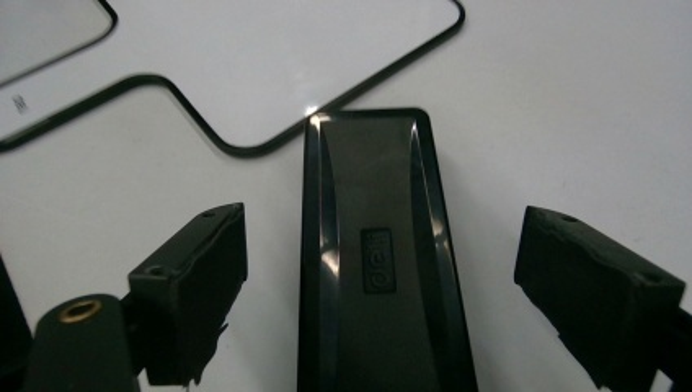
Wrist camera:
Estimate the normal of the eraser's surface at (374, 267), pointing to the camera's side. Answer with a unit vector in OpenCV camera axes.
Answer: (-0.04, -0.46, -0.89)
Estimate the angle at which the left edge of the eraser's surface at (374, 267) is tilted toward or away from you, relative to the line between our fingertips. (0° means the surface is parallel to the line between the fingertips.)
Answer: 3° away.
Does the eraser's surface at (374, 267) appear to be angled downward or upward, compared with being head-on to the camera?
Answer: Up.
